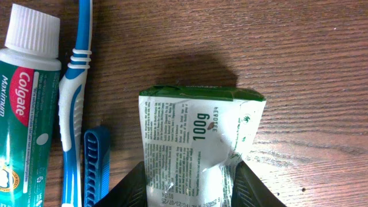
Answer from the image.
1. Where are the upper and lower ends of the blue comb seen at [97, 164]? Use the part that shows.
[99, 126] and [96, 205]
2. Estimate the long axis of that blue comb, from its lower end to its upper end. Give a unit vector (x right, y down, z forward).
x=0.14, y=-0.96, z=-0.23
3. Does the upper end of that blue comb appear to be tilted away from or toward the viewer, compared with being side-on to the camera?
Toward the viewer.
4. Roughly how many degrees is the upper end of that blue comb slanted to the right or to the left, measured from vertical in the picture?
To the right by 2 deg.
